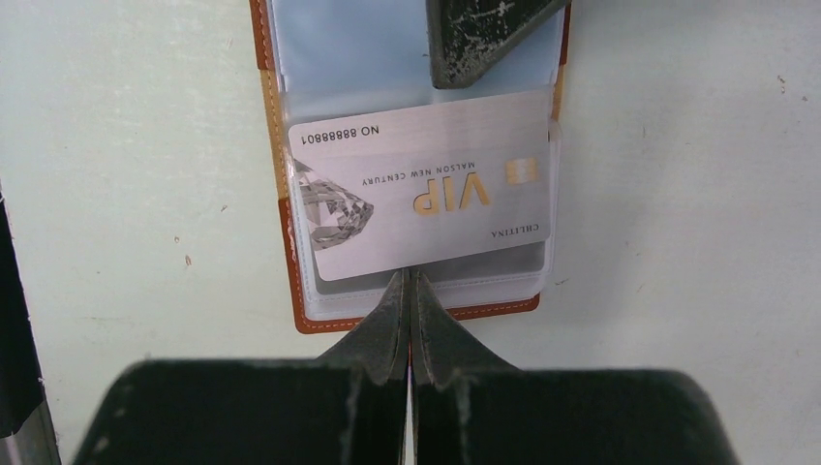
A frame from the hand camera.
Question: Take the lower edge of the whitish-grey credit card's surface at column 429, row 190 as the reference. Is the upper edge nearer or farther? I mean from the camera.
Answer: nearer

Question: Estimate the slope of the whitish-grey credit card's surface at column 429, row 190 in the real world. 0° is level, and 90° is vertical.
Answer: 5°

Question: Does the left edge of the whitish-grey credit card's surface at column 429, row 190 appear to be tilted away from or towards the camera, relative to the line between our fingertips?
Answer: towards the camera

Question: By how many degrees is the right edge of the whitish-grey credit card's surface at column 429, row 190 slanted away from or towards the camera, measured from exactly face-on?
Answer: away from the camera by 13°

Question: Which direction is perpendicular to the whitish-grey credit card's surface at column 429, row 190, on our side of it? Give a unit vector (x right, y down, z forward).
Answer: (0.18, 0.28, -0.94)

